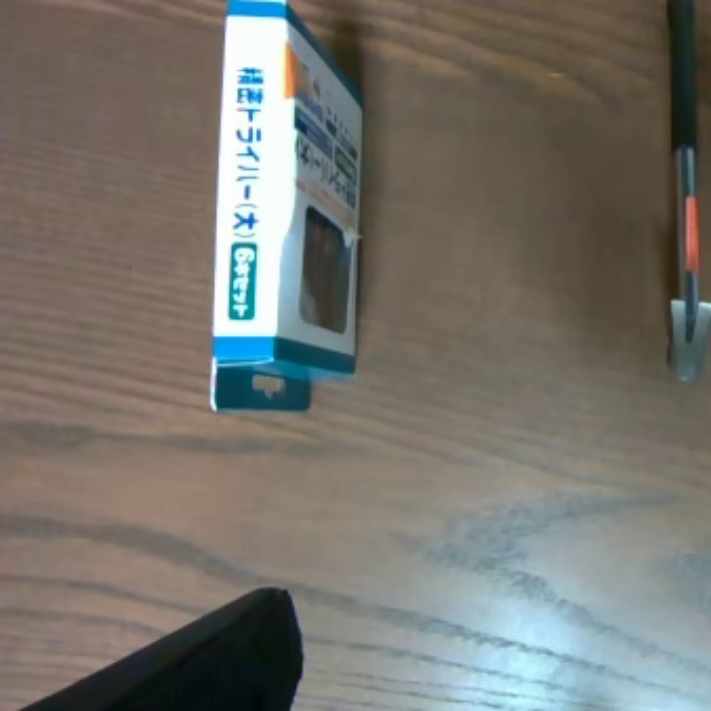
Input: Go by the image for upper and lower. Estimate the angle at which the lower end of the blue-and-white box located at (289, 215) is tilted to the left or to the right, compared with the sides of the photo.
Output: 1 deg right
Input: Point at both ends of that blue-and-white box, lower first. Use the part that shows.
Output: (292, 409) and (286, 1)
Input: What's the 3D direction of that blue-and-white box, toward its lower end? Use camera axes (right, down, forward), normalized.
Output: (0.01, 1.00, -0.02)
